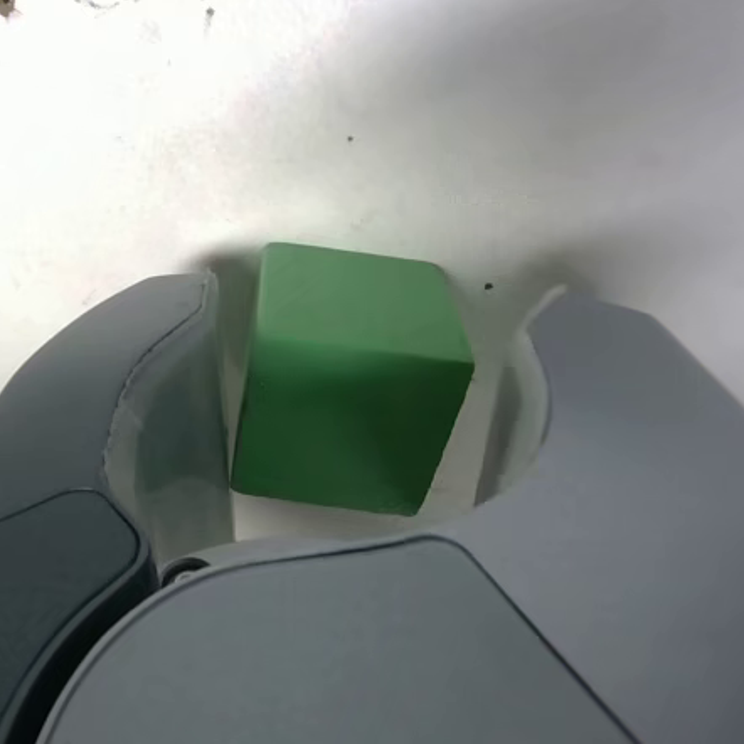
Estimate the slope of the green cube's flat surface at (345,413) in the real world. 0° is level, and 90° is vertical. 5°
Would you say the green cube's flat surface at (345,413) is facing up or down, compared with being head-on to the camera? down
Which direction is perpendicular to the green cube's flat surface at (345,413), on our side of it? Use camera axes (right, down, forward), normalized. x=0.09, y=0.50, z=-0.86
